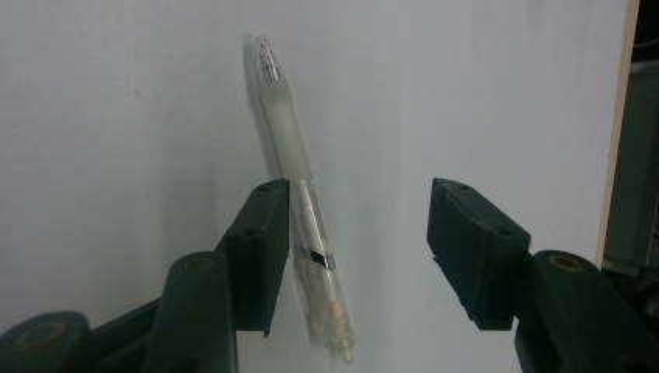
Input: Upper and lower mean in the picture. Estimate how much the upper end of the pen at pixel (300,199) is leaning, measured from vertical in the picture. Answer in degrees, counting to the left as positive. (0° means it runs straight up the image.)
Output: 14
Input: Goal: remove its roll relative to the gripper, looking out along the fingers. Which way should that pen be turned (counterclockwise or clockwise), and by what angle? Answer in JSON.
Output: {"turn": "CW", "degrees": 12}
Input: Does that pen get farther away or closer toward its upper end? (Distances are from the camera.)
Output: closer
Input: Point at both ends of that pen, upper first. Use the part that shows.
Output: (261,36) and (340,364)
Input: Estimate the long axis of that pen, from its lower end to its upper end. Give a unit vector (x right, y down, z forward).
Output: x=-0.20, y=-0.93, z=-0.30
